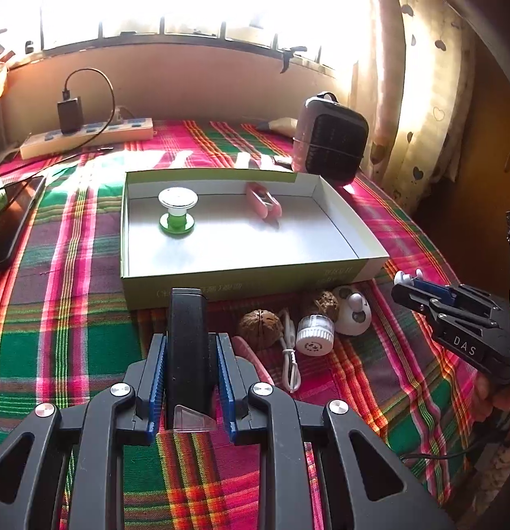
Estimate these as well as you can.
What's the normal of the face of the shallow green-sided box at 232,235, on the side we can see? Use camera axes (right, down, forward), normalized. [0.26, -0.66, -0.70]
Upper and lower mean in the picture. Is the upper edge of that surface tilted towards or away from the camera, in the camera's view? away
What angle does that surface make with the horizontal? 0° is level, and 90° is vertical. 1°
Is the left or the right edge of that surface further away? right
